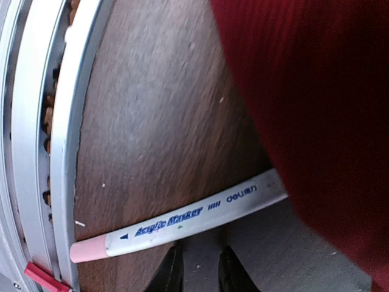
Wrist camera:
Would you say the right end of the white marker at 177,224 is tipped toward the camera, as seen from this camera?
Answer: Yes.
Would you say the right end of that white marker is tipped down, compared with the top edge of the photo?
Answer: No.
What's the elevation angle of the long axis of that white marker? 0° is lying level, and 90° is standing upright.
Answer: 1°.
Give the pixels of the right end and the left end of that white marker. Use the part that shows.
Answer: 281,181 and 69,255
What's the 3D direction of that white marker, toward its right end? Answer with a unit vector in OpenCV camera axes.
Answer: (0.90, -0.42, -0.15)
